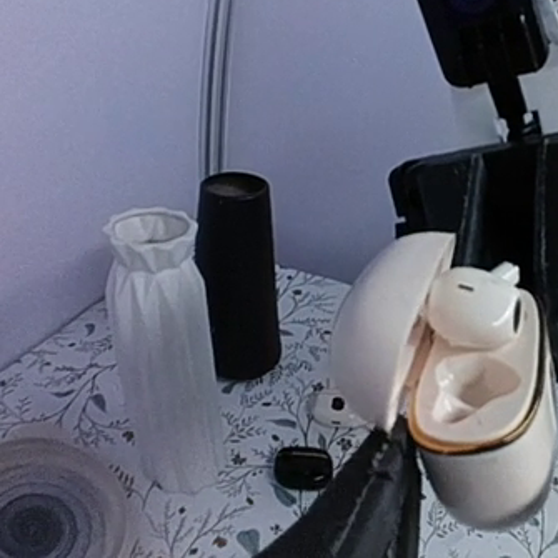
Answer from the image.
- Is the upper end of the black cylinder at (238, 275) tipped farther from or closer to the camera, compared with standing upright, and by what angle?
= farther by 3 degrees
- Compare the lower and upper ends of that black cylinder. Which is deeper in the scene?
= lower
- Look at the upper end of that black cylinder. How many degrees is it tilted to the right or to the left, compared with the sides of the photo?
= left by 6 degrees
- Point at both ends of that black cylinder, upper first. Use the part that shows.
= (230, 172) and (252, 379)
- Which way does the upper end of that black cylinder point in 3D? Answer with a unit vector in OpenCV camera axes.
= (-0.05, -0.89, -0.46)
